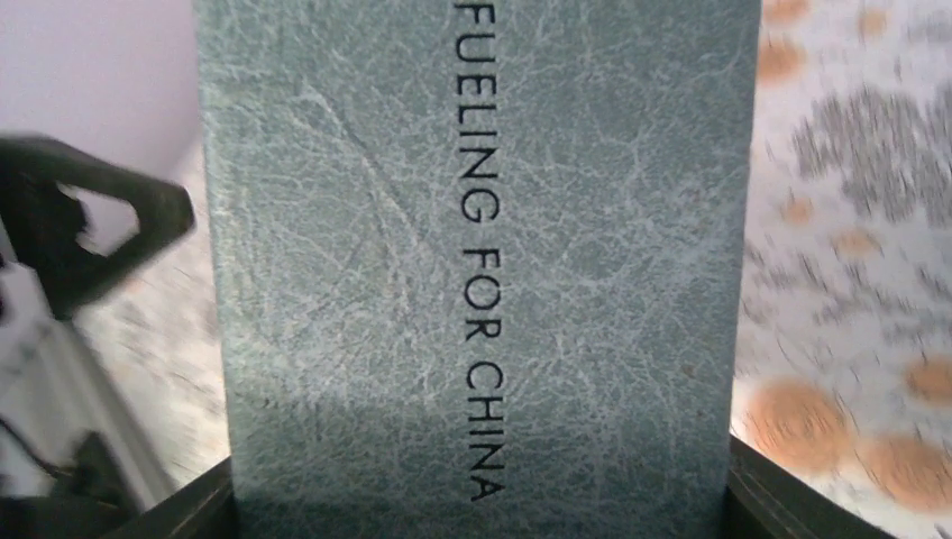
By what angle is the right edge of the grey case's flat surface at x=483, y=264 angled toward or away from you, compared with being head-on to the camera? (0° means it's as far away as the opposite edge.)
2° away from me
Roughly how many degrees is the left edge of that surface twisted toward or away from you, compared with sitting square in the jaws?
3° toward me
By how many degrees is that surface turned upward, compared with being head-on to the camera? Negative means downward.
-6
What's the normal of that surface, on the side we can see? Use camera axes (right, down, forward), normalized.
[0.01, 0.11, -0.99]
